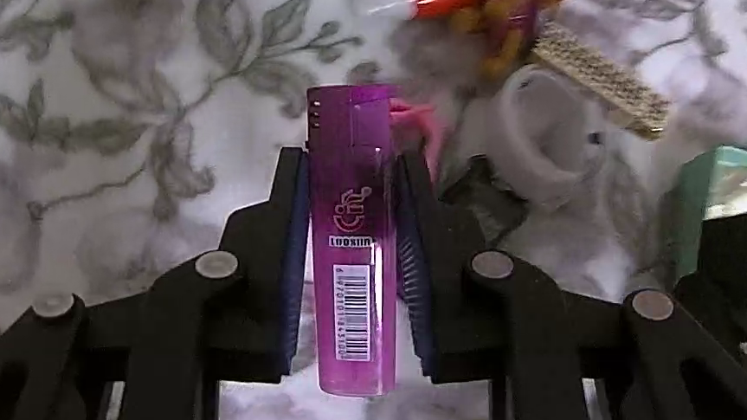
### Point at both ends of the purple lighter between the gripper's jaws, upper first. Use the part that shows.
<353, 85> and <354, 396>

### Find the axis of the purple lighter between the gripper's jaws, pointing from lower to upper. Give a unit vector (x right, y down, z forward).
[0.00, -0.97, -0.25]

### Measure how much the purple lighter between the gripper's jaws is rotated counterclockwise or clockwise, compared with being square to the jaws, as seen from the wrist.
counterclockwise by 1°

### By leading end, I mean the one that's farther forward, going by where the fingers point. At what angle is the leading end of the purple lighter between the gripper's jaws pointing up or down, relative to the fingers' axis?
up by 69°

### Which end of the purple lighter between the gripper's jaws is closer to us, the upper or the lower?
upper

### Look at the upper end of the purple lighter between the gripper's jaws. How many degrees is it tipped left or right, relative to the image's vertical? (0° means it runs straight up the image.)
0°

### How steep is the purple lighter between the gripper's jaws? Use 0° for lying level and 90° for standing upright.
21°

